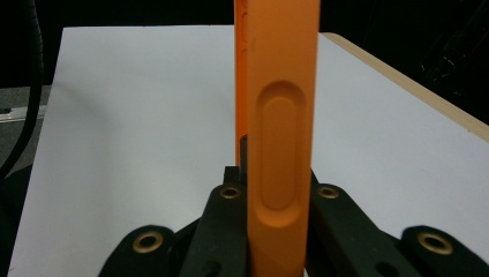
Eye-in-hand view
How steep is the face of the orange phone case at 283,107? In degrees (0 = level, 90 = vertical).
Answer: 65°
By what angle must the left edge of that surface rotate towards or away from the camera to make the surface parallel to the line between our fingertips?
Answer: turn it 2° towards the camera
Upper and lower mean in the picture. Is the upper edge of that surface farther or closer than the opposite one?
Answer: closer
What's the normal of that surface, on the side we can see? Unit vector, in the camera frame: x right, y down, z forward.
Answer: [-0.03, 0.29, -0.96]
